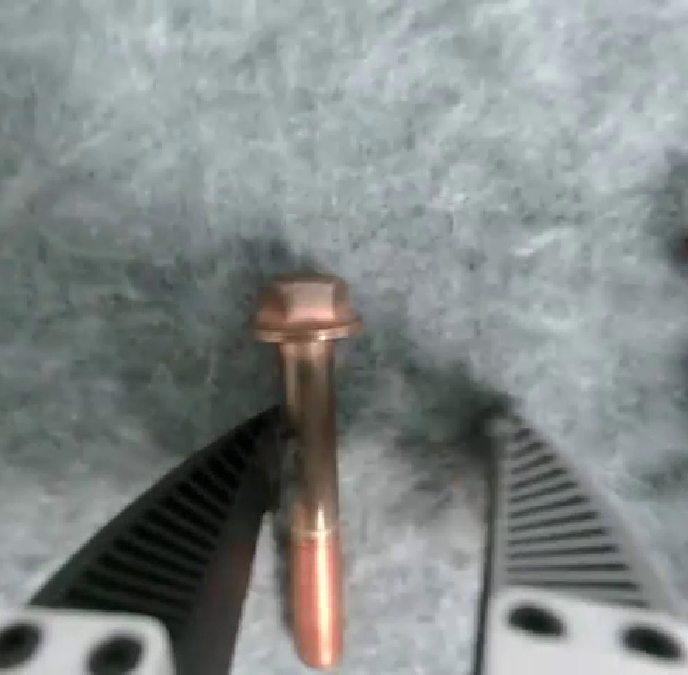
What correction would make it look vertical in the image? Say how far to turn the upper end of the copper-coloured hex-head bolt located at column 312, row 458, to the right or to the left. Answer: Turn it right by 3 degrees
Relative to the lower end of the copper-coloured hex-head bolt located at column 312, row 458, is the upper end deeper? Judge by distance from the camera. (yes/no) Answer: No
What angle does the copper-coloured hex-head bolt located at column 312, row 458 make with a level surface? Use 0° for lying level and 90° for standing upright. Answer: 6 degrees
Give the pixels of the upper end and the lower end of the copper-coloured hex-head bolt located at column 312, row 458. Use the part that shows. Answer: column 303, row 273 and column 321, row 668
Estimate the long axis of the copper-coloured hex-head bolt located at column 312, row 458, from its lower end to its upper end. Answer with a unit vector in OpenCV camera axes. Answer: x=-0.03, y=-0.97, z=-0.24
